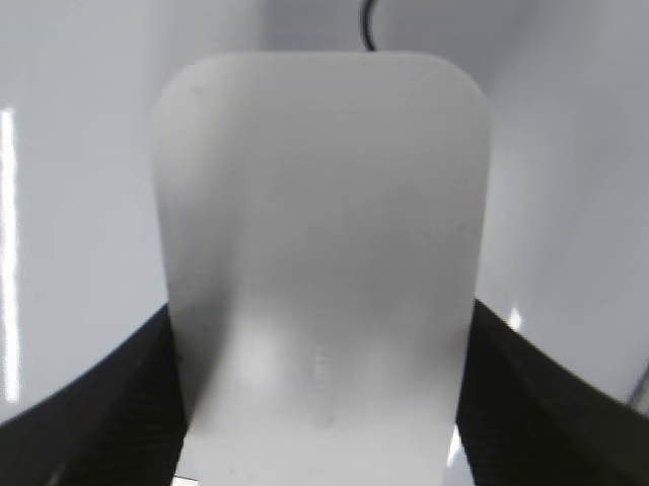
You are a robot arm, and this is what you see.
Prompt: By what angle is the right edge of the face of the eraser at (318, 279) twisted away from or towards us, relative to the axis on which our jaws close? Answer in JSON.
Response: {"direction": "towards", "degrees": 2}

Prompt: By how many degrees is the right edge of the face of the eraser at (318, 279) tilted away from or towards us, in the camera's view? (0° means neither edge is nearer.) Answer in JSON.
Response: {"direction": "towards", "degrees": 1}

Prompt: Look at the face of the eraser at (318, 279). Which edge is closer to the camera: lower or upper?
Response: the upper edge

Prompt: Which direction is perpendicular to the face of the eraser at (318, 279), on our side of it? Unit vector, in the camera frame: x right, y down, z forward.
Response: (0.00, 0.39, -0.92)

